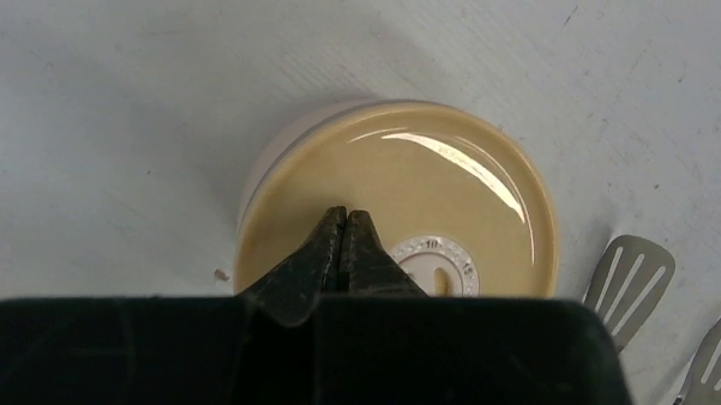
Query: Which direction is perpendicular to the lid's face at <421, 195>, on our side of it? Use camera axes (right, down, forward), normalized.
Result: [0.29, 0.21, -0.93]
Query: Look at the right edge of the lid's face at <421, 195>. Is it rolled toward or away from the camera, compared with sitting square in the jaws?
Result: away
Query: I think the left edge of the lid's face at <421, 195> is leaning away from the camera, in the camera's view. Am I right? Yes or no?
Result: no
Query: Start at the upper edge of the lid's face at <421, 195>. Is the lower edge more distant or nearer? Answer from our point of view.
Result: more distant
